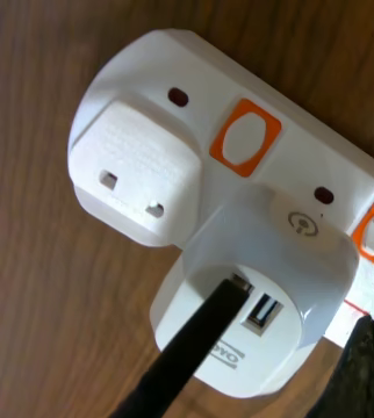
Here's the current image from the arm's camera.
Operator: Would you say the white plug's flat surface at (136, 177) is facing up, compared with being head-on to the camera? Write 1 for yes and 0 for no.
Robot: 0
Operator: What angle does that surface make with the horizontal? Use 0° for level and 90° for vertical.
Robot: 1 degree
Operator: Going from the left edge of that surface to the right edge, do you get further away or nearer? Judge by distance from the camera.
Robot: nearer
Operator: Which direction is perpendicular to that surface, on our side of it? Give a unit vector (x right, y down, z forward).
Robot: x=-0.51, y=0.42, z=-0.75
